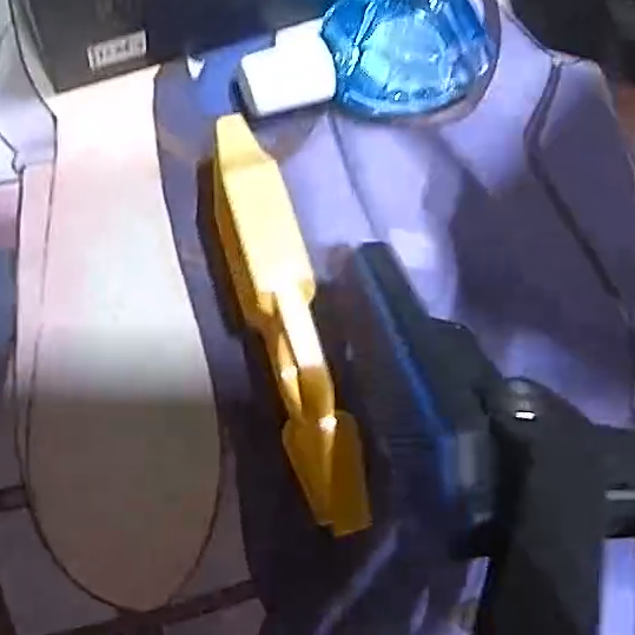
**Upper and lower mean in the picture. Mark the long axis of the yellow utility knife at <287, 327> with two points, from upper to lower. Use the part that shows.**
<222, 117> and <349, 534>

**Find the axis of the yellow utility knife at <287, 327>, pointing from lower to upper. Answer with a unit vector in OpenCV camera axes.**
x=-0.30, y=-0.95, z=0.02

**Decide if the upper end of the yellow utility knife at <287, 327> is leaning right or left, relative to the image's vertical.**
left

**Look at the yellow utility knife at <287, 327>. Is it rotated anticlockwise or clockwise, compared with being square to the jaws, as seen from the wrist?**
anticlockwise

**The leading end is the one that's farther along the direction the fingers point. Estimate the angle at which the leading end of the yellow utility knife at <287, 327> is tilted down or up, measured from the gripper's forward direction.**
51 deg up

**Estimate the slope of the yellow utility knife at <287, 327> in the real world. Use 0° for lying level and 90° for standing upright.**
4 deg

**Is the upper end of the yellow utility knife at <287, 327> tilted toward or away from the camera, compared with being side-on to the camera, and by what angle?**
1 deg away from the camera

